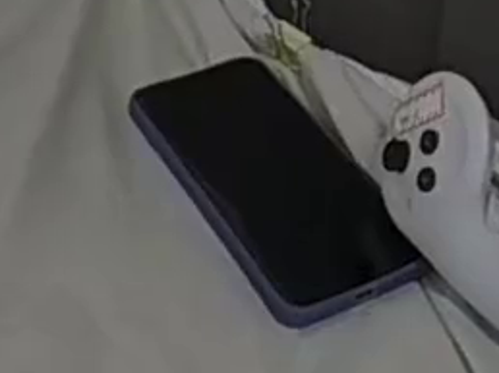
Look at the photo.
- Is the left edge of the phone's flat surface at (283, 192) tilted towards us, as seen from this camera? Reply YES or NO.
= YES
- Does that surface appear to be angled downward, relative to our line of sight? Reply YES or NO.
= NO
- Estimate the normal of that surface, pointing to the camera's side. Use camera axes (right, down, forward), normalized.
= x=0.11, y=-0.75, z=-0.65
